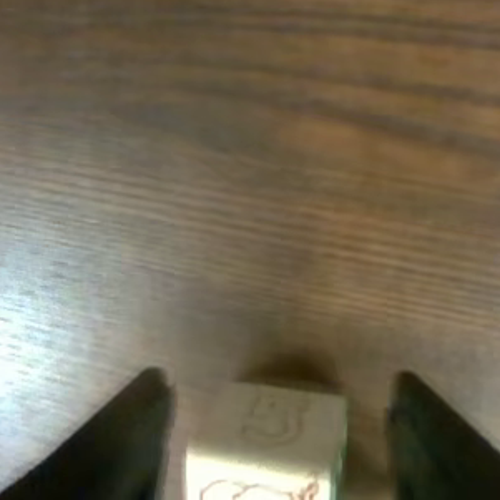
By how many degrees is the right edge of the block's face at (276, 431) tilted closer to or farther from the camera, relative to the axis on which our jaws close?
Farther by 3°
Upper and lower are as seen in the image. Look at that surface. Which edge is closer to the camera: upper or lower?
Lower
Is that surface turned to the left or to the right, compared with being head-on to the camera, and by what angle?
Right by 5°
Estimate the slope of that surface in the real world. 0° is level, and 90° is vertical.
87°
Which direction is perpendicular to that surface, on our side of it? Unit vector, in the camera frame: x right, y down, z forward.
[0.04, -0.94, -0.35]
